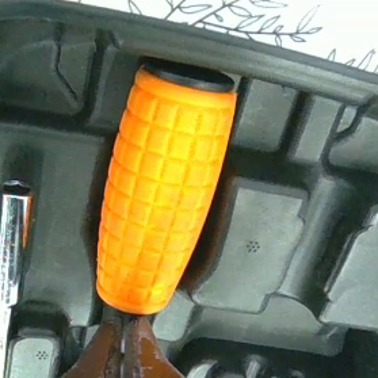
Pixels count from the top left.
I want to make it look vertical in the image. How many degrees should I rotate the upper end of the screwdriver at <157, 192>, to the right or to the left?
turn it 13° left
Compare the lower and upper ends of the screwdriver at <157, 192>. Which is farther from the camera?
lower
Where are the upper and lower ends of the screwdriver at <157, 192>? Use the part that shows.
<188, 64> and <128, 313>
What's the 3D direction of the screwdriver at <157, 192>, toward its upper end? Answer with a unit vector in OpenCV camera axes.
[0.24, -0.92, -0.30]
